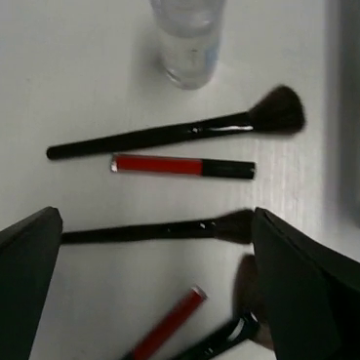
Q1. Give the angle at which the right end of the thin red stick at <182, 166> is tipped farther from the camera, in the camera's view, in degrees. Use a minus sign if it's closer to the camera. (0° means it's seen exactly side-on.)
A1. -4

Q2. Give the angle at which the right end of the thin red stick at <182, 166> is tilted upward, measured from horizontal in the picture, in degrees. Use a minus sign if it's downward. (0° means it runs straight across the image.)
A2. -4

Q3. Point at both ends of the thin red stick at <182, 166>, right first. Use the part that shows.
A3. <255, 172> and <111, 161>

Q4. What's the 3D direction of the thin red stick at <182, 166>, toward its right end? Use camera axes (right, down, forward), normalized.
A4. [0.99, 0.08, -0.07]

